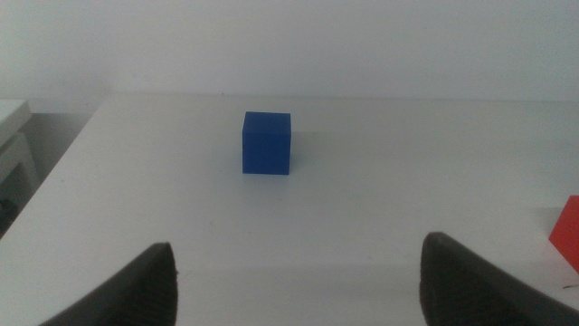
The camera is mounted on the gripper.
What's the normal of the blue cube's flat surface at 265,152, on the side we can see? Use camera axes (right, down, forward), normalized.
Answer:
x=0.02, y=0.60, z=-0.80
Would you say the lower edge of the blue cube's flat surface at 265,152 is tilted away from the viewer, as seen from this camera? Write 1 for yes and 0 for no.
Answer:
1
